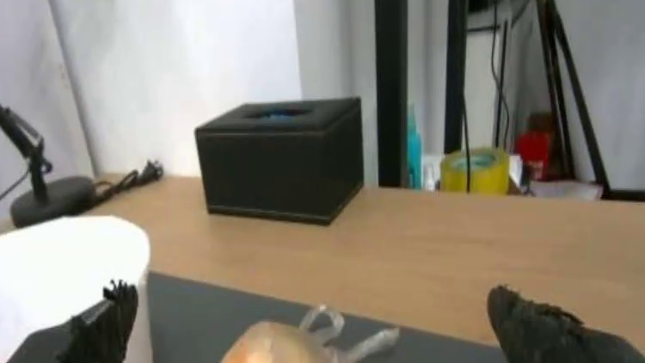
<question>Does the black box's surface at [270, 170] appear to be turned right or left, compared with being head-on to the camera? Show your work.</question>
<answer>Normal (right, down, forward): [-0.41, 0.33, -0.85]
Result: Left</answer>
